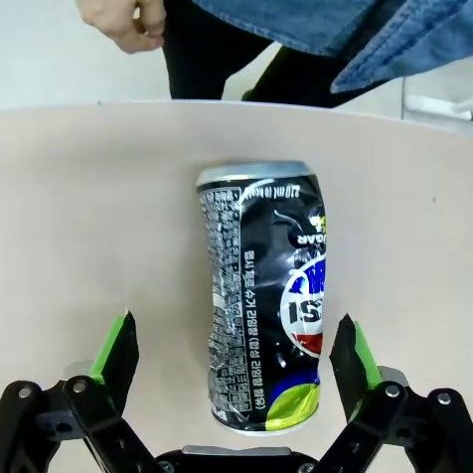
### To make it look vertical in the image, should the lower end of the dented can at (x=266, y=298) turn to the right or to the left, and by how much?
Turn it right by 1 degree.

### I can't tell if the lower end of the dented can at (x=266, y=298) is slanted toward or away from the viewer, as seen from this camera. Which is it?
Away.

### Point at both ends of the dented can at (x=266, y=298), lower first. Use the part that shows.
(x=260, y=434) and (x=266, y=161)

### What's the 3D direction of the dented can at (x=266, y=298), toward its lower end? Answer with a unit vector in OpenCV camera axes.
[0.01, 0.99, 0.10]

